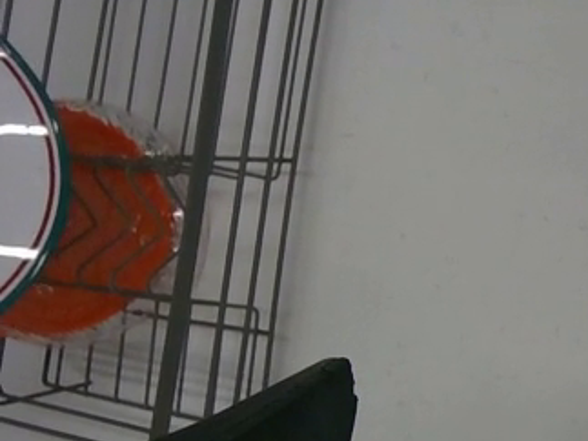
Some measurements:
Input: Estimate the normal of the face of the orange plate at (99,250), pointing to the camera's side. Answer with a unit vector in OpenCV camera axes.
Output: x=0.20, y=0.04, z=-0.98
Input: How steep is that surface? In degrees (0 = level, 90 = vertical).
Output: 55°.
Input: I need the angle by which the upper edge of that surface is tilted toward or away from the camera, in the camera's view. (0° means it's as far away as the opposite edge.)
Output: 4° toward.
